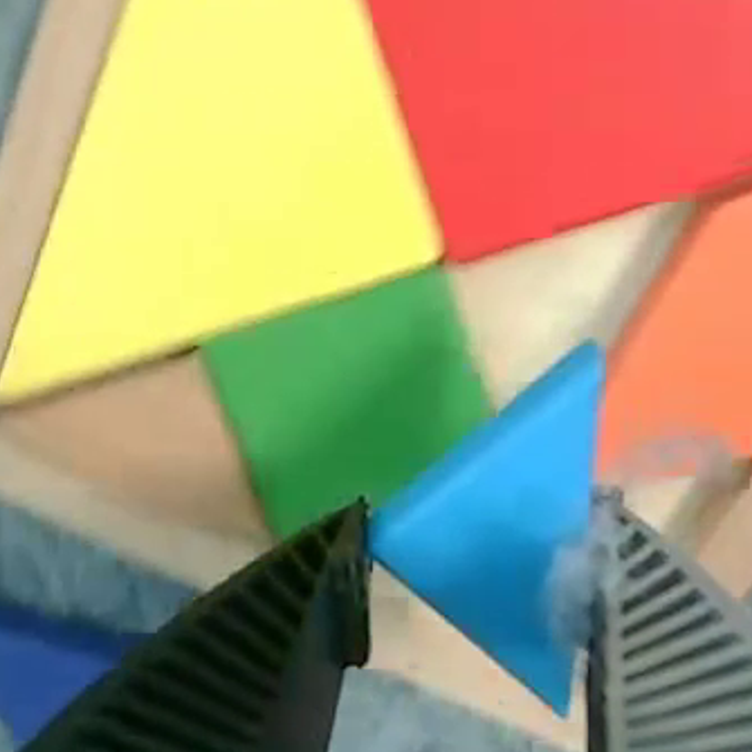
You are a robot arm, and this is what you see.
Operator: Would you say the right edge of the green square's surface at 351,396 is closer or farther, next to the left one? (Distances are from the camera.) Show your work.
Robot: Normal (right, down, forward): x=-0.12, y=0.36, z=-0.93
Result: closer
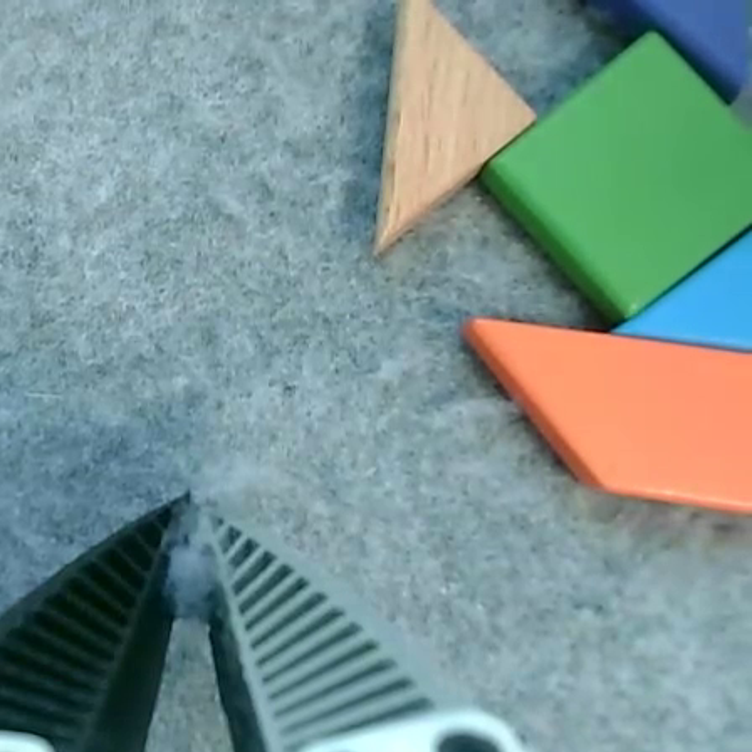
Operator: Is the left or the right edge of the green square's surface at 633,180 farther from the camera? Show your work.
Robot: Normal (right, down, forward): x=0.08, y=-0.12, z=-0.99
Result: the right edge
